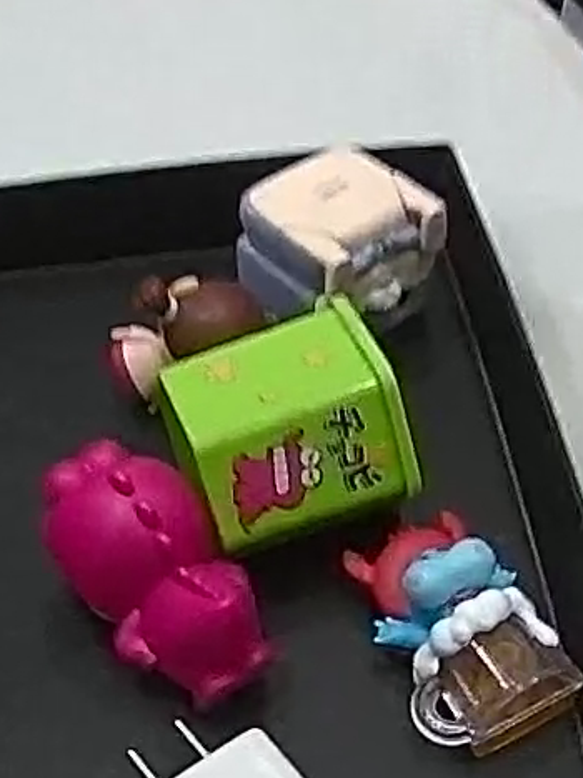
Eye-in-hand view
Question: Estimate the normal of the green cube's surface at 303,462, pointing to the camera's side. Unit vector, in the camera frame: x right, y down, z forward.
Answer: (0.24, 0.24, -0.94)

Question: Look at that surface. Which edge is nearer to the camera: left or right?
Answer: left

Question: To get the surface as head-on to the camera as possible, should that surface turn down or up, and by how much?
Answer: turn it up by 18 degrees

